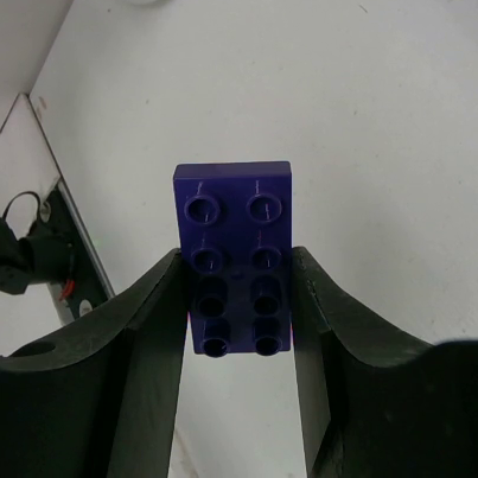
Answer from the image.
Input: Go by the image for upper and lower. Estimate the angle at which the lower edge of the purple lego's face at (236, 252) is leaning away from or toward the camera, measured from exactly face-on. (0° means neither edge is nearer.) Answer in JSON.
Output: {"direction": "away", "degrees": 29}
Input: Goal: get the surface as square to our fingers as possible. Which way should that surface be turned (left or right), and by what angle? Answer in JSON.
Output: {"turn": "left", "degrees": 4}
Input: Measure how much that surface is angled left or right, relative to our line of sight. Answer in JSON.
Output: {"direction": "right", "degrees": 1}
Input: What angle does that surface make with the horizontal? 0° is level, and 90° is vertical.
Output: 48 deg
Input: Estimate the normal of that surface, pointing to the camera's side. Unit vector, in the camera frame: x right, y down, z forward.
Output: (0.02, 0.47, -0.88)
